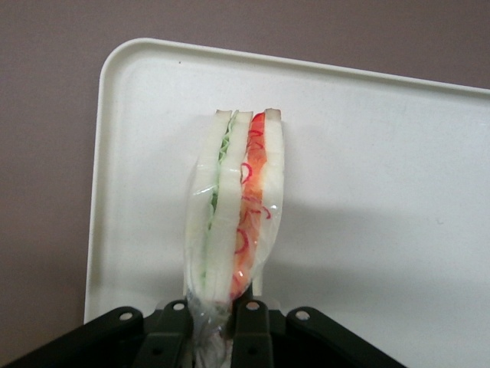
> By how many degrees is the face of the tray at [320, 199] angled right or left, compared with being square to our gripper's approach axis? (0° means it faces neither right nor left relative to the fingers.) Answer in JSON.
{"direction": "right", "degrees": 2}
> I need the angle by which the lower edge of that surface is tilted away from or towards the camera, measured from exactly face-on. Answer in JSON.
{"direction": "away", "degrees": 9}
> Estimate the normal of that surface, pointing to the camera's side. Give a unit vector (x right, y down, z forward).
[0.04, 0.10, -0.99]
